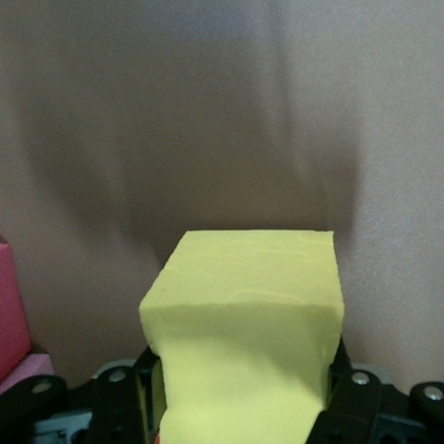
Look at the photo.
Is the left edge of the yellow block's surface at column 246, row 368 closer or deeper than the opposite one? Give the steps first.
Normal (right, down, forward): [-0.18, 0.35, -0.92]
Result: deeper

